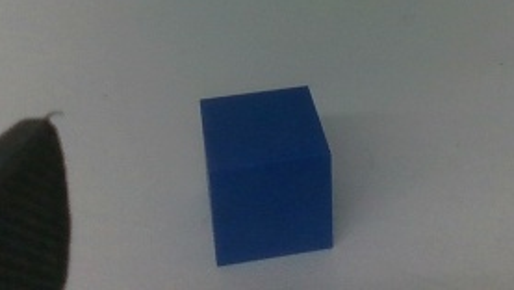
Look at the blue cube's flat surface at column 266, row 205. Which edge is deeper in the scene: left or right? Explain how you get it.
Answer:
Normal (right, down, forward): (0.18, 0.65, -0.74)
Result: The right edge
